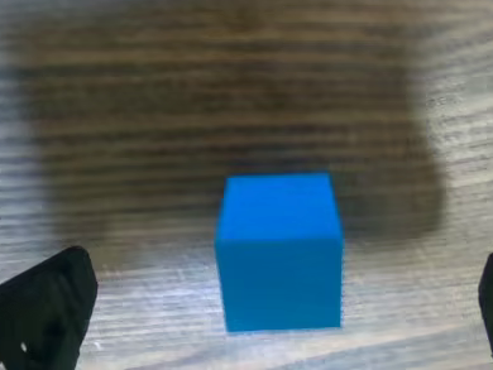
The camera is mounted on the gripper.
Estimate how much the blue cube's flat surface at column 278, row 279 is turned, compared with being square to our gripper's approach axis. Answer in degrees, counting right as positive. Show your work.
Normal (right, down, forward): [-0.07, 0.47, -0.88]
Fingers: [0.09, -0.55, 0.83]
Result: 1
